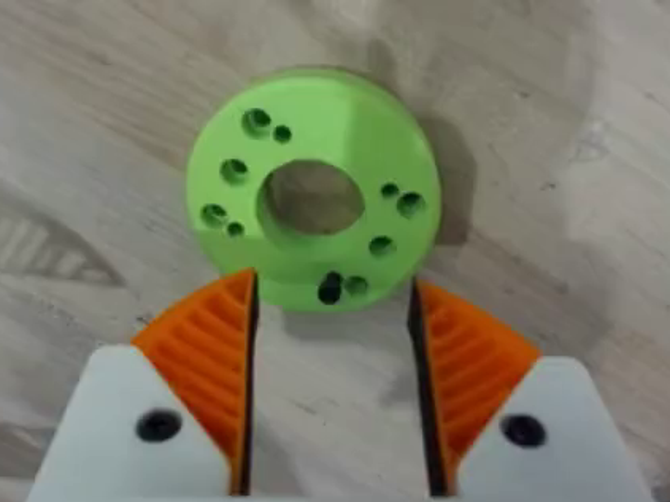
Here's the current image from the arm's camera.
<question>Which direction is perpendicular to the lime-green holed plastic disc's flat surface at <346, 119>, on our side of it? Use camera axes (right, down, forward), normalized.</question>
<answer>x=-0.03, y=0.46, z=-0.89</answer>
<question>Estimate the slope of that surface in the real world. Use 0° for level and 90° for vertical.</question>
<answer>3 degrees</answer>
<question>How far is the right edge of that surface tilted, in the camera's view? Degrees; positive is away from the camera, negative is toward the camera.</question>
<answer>-1</answer>
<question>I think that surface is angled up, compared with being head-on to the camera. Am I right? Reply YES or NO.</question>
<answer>NO</answer>
